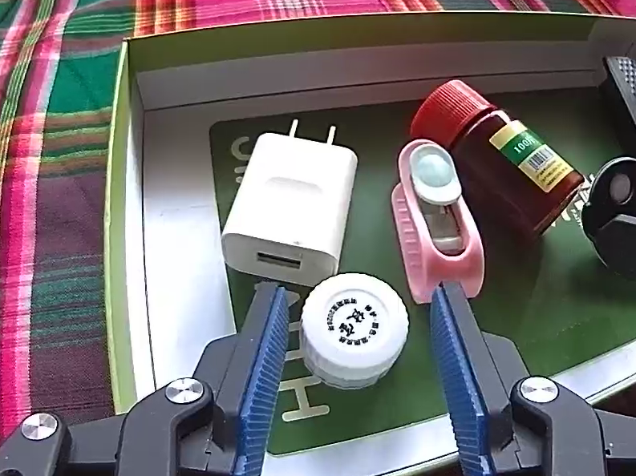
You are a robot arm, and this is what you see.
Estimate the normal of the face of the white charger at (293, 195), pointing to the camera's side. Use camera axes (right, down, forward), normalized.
x=0.07, y=-0.54, z=-0.84
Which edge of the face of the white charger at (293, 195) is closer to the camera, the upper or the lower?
the lower edge
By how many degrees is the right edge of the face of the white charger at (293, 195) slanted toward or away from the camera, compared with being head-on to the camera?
away from the camera by 2 degrees
